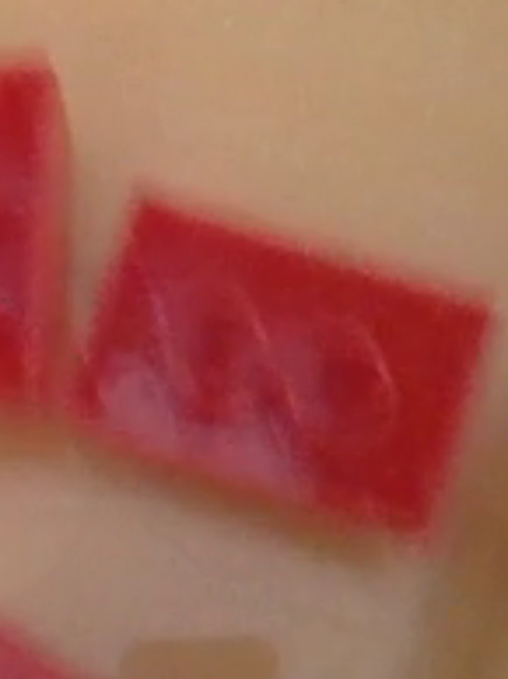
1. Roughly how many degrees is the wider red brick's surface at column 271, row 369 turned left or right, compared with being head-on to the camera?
right by 1°
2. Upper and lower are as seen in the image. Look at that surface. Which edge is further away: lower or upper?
upper
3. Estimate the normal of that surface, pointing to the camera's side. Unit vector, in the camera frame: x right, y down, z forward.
x=0.00, y=-0.20, z=-0.98
